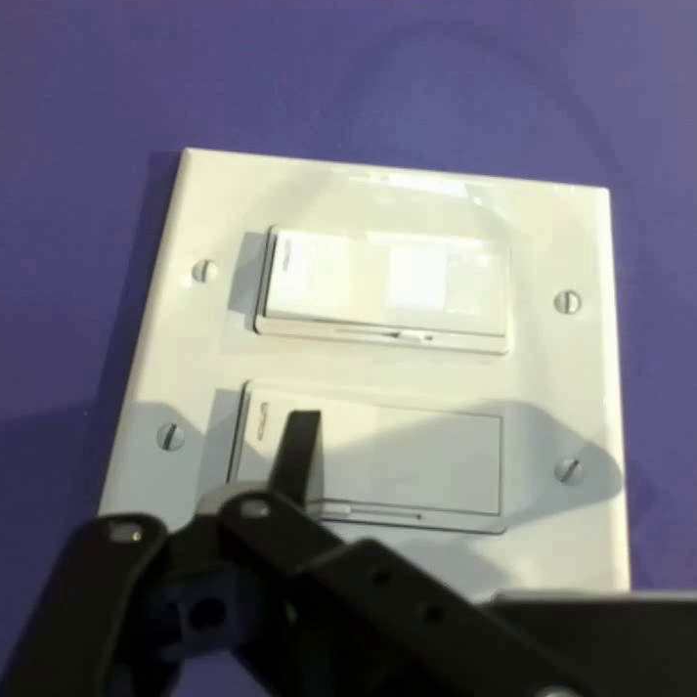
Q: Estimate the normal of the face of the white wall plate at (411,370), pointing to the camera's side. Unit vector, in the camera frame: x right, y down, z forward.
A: (-0.03, -0.39, -0.92)
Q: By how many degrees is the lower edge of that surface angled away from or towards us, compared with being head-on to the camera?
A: towards by 21 degrees
